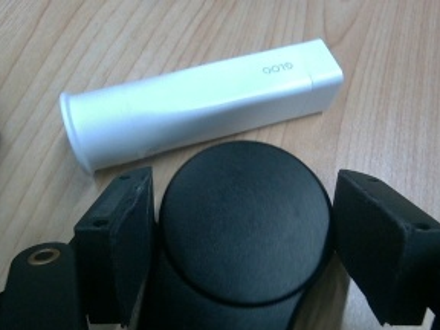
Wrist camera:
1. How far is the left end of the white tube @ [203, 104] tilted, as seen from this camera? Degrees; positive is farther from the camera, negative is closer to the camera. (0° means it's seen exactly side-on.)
-15
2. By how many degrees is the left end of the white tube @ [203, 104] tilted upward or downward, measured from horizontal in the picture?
downward by 14 deg
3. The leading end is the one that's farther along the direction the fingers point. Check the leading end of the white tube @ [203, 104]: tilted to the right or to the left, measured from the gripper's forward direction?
to the right
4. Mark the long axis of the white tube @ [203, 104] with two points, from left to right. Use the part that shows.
[69, 138] and [341, 70]
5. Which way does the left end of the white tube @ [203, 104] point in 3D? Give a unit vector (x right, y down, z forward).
[-0.94, 0.27, -0.23]
